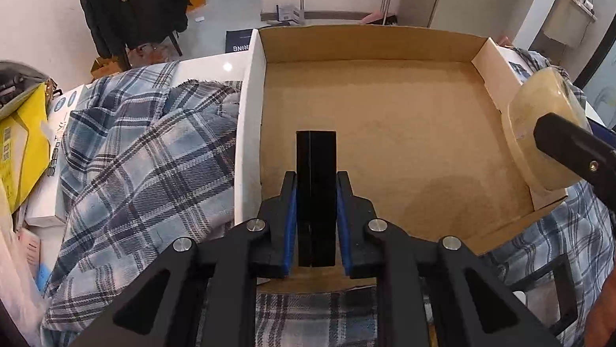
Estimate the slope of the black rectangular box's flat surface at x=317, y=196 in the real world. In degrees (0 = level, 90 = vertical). 26 degrees
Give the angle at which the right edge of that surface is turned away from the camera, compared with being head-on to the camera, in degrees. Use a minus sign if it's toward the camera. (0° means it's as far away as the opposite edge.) 3
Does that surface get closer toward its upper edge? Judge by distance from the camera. Yep
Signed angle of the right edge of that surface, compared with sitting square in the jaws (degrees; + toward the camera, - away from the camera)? -2
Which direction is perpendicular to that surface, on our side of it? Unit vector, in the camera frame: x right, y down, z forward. (0.01, 0.12, -0.99)
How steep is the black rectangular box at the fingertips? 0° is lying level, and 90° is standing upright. 27 degrees
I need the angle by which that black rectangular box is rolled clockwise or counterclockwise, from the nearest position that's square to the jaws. 1 degree counterclockwise
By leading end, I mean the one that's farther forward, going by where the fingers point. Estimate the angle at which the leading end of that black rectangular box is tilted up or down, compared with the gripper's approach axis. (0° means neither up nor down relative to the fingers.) 69 degrees up
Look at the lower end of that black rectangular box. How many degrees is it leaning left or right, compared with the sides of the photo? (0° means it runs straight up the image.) 1 degree right
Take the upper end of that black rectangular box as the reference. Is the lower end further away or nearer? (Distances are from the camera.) Further away
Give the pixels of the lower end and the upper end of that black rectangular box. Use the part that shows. x=317, y=267 and x=316, y=130
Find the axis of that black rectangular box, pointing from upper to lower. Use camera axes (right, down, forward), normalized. (0.01, 0.99, 0.13)
